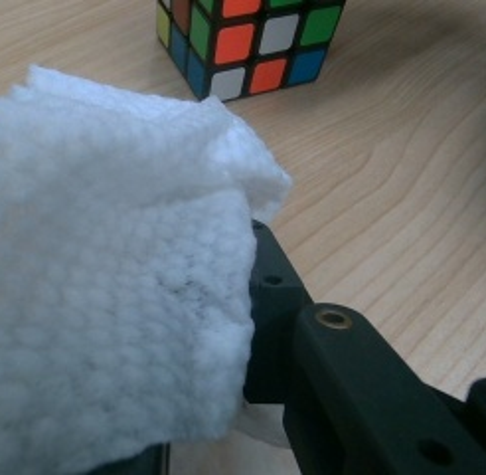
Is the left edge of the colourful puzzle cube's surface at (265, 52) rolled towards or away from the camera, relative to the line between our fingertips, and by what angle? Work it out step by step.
Normal (right, down, forward): [0.40, 0.82, -0.42]
Line between the fingertips: [0.99, 0.01, 0.17]
Result: 19° towards

